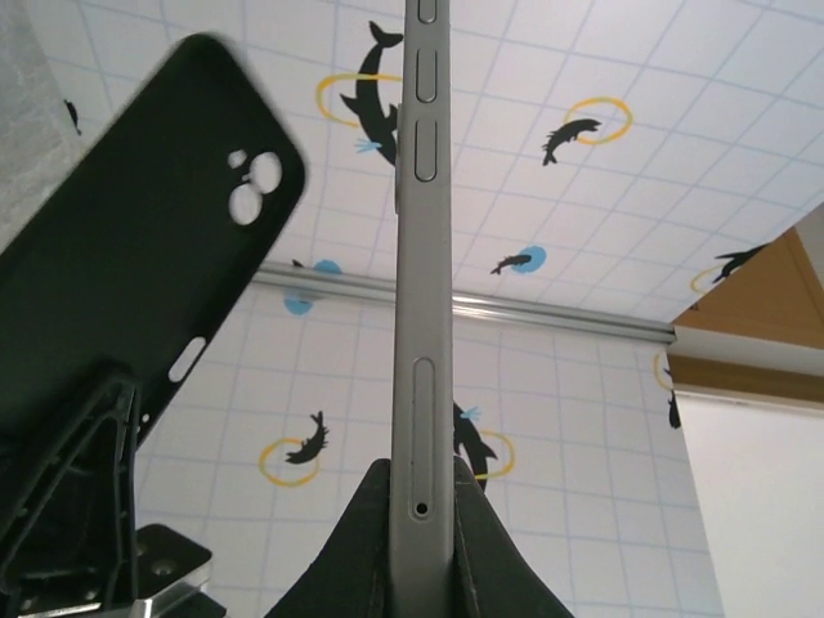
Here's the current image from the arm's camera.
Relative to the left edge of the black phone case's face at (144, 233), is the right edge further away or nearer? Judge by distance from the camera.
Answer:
Further away
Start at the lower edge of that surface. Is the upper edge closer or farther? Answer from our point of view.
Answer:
Closer
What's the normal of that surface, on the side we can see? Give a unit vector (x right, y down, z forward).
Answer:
[0.84, 0.33, -0.43]
